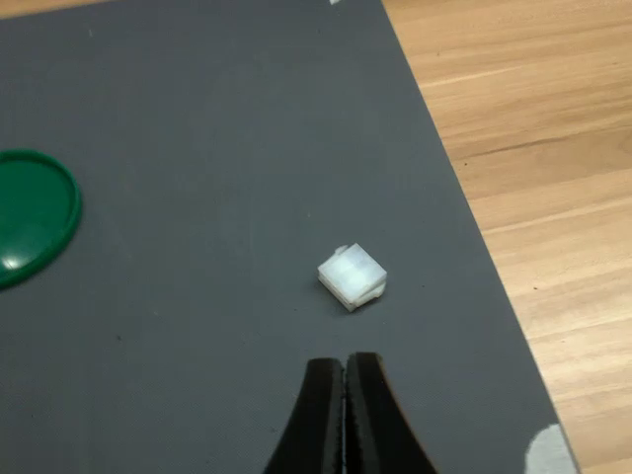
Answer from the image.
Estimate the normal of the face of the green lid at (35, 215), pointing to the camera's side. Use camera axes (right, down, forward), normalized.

[-0.04, -0.53, -0.85]

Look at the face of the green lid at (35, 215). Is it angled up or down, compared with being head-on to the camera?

Up

